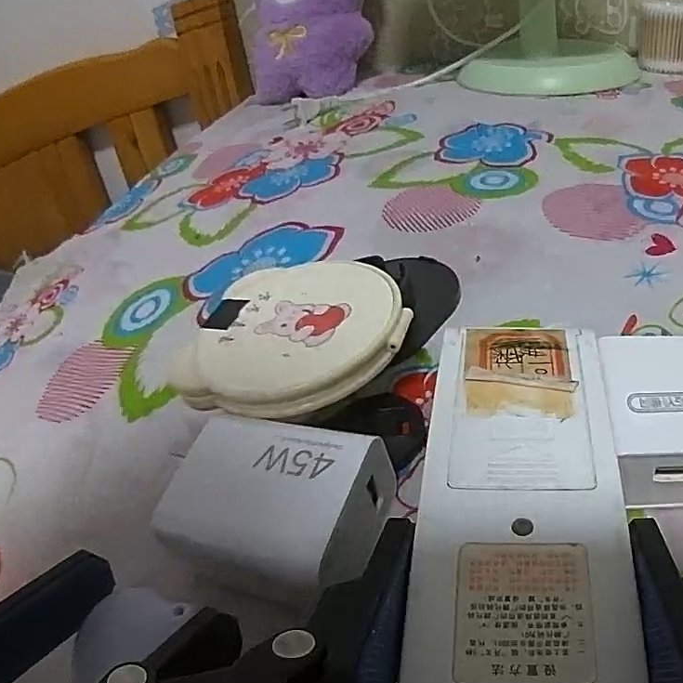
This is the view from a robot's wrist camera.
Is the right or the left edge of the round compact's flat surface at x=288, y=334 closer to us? right
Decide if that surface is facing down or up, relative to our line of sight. up
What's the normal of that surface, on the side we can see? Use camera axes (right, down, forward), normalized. [-0.25, -0.76, -0.60]
